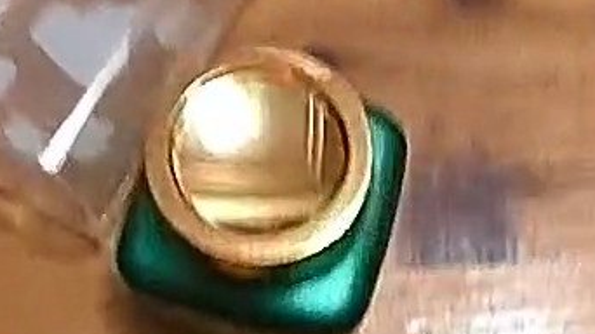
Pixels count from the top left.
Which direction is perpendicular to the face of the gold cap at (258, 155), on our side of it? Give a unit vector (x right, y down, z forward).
x=0.03, y=-0.28, z=-0.96
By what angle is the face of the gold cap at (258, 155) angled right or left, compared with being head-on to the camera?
0 degrees
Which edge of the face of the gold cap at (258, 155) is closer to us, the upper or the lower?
the lower edge
